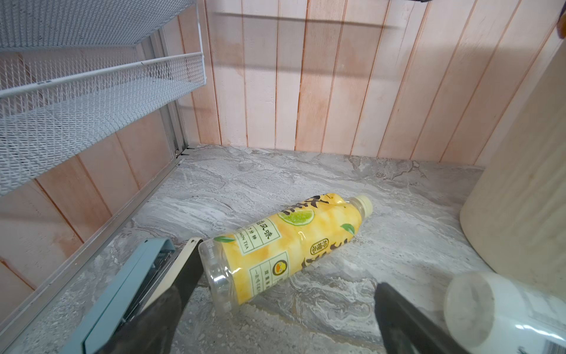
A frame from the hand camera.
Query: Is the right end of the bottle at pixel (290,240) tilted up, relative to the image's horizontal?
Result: Yes.
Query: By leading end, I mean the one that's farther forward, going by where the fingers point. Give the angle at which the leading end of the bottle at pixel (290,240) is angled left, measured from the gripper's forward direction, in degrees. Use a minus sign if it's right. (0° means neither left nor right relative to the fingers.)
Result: -58
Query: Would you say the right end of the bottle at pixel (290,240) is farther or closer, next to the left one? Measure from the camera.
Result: Farther.
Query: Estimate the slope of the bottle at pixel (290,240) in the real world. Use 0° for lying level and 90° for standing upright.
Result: 1 deg.
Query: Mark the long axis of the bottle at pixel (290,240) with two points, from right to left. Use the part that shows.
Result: (368,198) and (208,284)
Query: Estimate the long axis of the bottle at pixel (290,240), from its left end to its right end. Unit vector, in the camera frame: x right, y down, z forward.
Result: [0.83, -0.26, 0.50]
